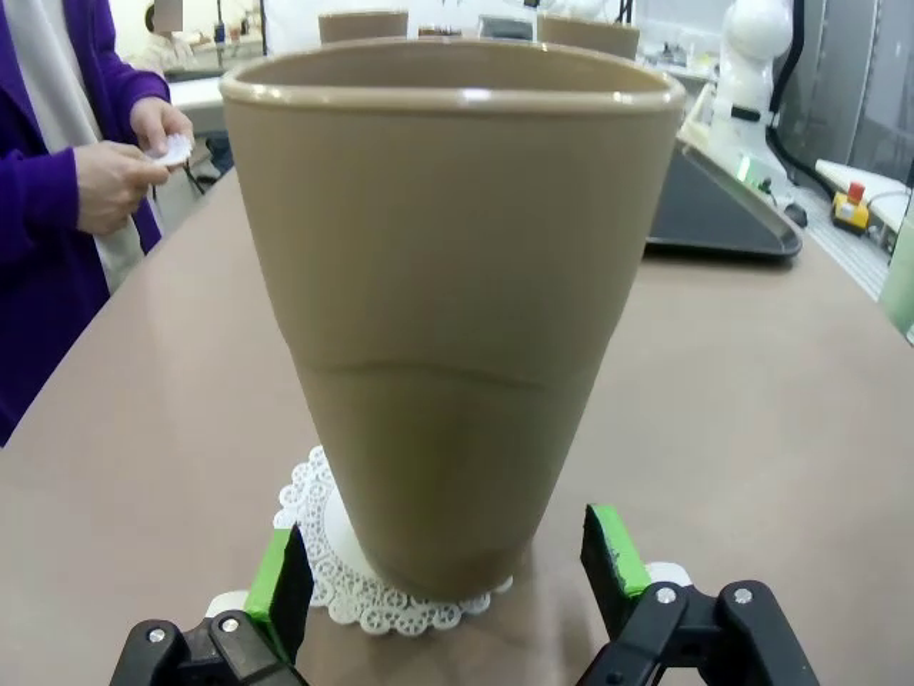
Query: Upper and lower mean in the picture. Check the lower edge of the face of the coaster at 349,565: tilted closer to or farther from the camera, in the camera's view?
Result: Closer
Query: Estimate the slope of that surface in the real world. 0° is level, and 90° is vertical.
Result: 1 deg
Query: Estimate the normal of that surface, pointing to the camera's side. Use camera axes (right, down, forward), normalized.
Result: [0.01, -0.78, -0.63]
